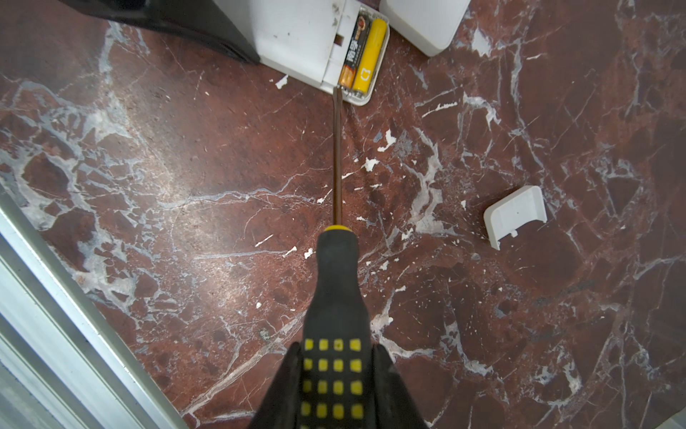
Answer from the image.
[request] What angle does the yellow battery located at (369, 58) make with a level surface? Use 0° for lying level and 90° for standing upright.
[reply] 1 deg
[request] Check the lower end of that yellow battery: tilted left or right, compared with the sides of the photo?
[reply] Left
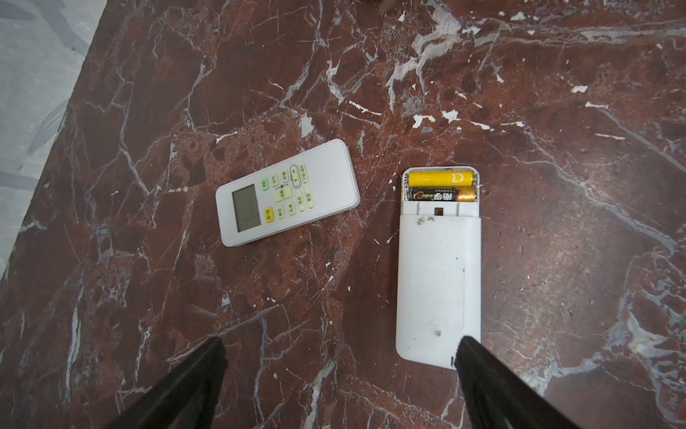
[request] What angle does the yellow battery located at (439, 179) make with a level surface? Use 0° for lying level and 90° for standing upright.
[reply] 1 deg
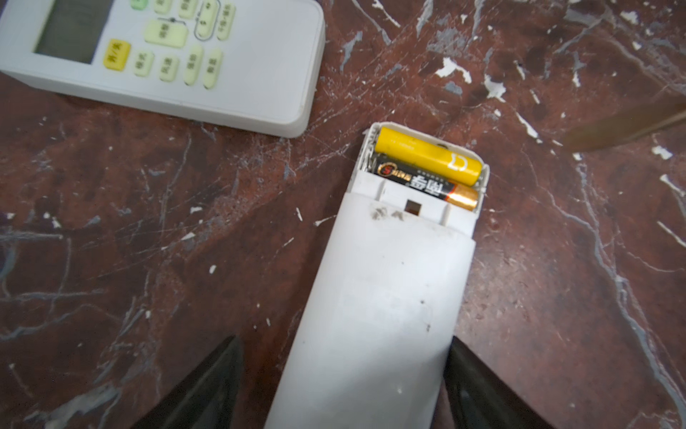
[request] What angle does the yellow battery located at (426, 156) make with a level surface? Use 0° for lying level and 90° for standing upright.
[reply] 0 deg
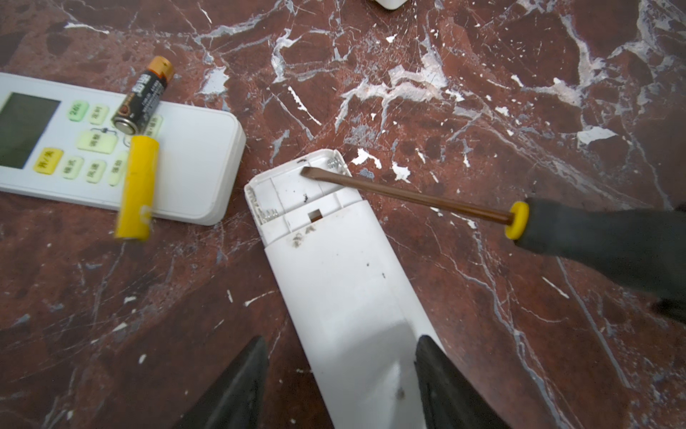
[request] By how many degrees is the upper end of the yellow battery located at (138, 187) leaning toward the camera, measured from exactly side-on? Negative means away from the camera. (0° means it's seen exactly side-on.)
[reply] -13
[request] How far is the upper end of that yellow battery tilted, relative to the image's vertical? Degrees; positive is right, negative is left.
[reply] 7
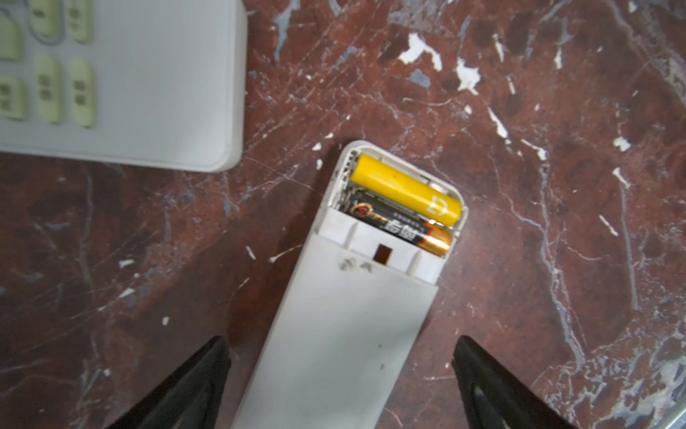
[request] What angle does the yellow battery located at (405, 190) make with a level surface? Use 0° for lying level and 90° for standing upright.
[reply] 2 deg
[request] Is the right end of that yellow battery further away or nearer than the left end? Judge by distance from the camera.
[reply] Further away
